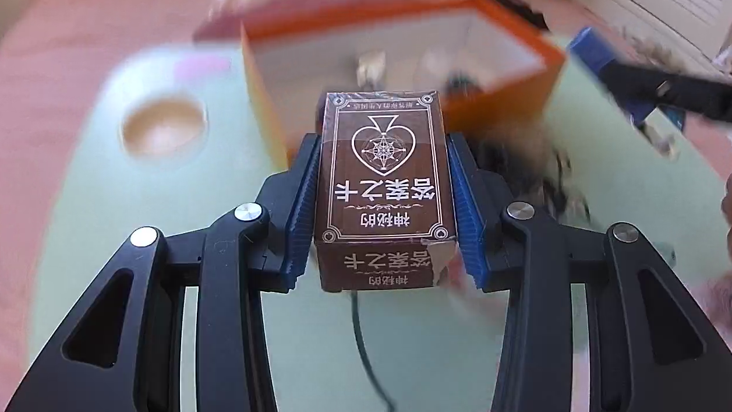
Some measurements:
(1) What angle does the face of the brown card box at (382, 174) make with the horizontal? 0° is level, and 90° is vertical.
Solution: 11 degrees
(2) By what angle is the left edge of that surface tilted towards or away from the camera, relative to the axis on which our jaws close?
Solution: 1 degree away from the camera
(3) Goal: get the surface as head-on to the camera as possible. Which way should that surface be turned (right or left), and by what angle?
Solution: 0 degrees
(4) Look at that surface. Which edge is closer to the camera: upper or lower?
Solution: The lower edge
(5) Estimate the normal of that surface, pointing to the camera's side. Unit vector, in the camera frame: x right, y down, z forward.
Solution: [-0.04, -0.41, -0.91]
